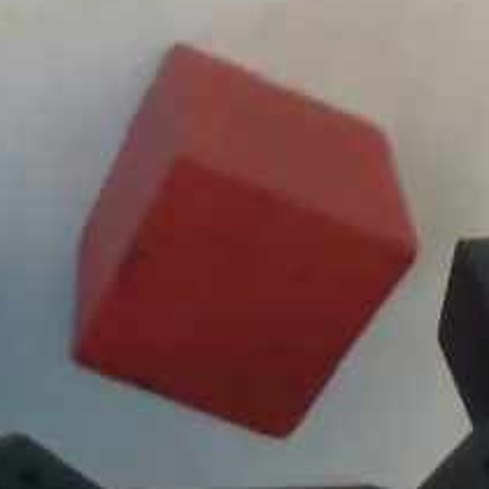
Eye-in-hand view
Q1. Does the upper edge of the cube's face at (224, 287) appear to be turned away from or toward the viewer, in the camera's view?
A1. toward the viewer

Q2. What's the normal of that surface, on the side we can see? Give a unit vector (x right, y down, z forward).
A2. x=0.02, y=0.49, z=-0.87

